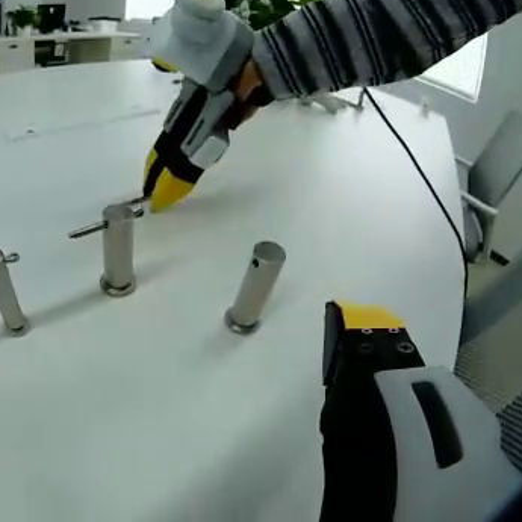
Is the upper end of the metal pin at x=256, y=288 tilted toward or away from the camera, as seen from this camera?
toward
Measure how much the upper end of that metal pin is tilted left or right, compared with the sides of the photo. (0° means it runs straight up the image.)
22° right
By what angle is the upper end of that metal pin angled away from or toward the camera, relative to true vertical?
0°
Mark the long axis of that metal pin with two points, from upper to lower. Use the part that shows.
x=273, y=242 and x=236, y=332
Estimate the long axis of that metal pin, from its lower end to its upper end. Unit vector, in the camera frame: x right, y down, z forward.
x=0.26, y=-0.73, z=-0.63
